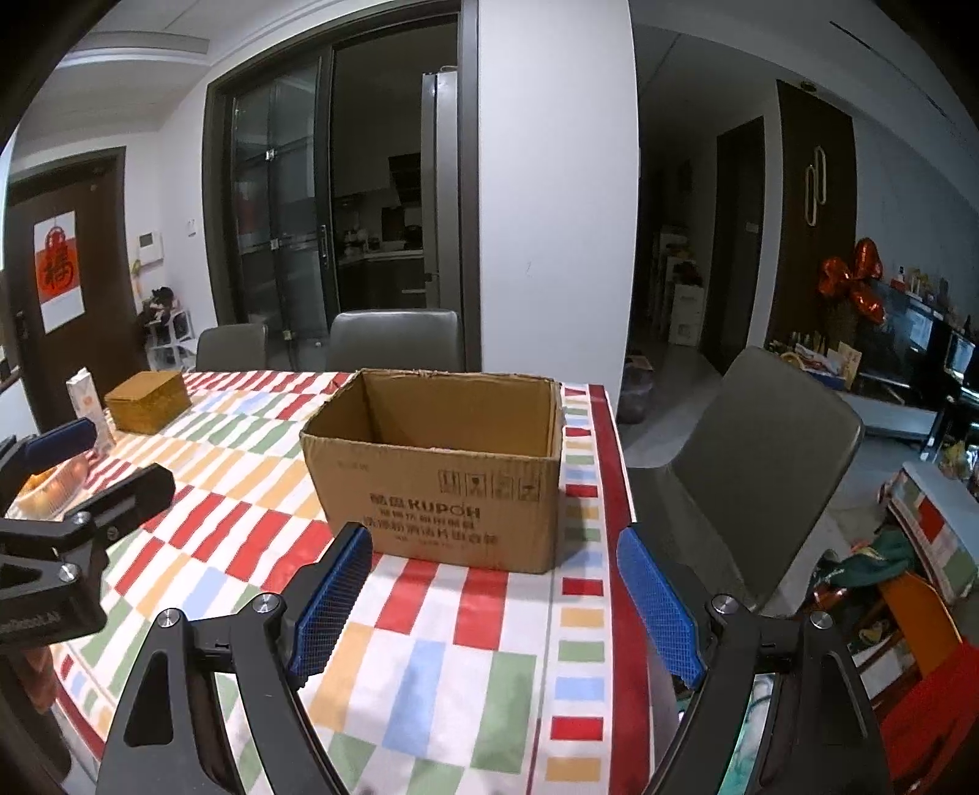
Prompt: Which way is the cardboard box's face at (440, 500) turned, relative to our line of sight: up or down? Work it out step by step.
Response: Normal (right, down, forward): x=-0.16, y=0.48, z=-0.86
Result: Down.

